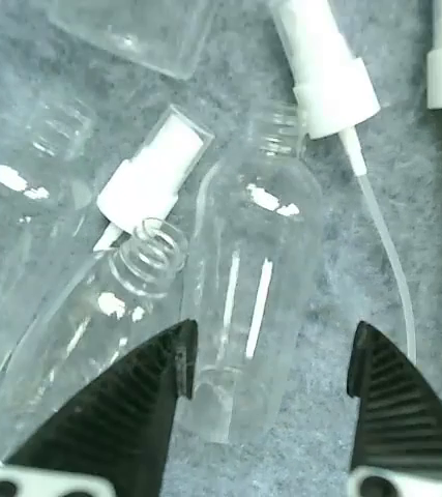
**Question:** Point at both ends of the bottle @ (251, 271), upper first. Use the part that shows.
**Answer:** (270, 104) and (230, 444)

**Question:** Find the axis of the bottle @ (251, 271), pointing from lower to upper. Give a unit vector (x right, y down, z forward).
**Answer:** [0.08, -0.93, -0.35]

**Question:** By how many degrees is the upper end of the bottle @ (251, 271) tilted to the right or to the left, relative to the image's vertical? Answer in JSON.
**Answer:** {"direction": "right", "degrees": 7}

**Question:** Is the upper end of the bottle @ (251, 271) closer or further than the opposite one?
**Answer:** closer

